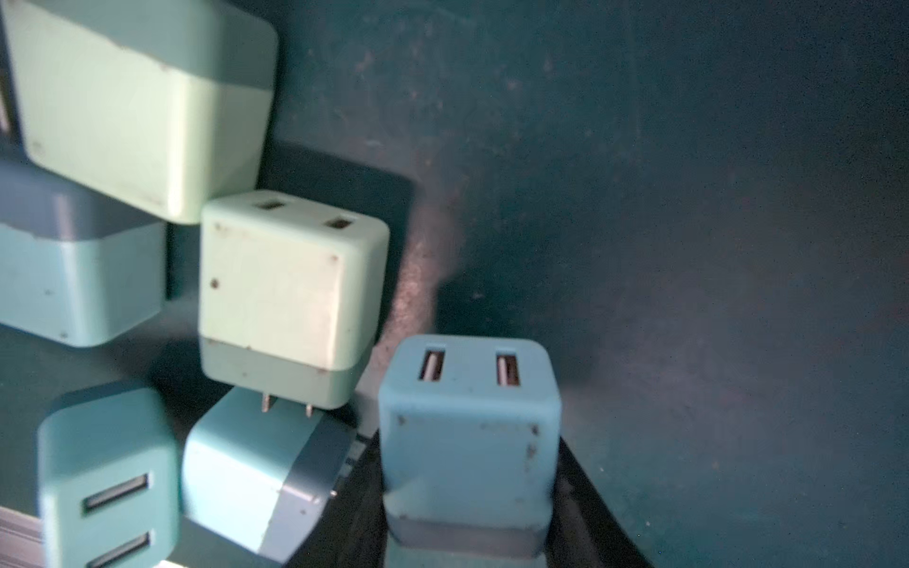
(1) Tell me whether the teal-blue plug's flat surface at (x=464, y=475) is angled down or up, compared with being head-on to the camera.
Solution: down
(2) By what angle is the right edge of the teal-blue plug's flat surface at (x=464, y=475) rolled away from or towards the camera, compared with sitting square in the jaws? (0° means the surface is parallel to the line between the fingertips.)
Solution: 2 degrees towards
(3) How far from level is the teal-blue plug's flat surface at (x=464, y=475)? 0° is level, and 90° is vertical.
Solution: 7 degrees
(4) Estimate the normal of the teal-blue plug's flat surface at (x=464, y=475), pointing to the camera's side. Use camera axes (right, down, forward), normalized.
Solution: x=-0.04, y=0.26, z=-0.96
